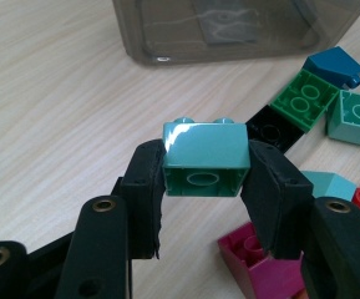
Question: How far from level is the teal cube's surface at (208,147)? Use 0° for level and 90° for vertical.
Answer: 6°

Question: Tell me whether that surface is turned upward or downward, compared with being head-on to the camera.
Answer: Up

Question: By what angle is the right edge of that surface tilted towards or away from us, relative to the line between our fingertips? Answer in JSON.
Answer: {"direction": "none", "degrees": 0}

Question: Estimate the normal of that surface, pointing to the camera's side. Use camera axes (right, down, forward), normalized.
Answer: [-0.01, -0.43, -0.90]

